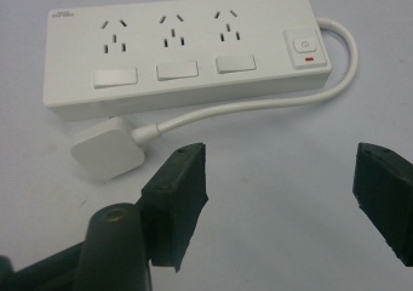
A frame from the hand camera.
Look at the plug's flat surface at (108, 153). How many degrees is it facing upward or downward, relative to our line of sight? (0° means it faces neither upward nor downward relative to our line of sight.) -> downward by 38 degrees
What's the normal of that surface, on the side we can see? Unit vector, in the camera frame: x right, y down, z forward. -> x=0.26, y=0.59, z=-0.76
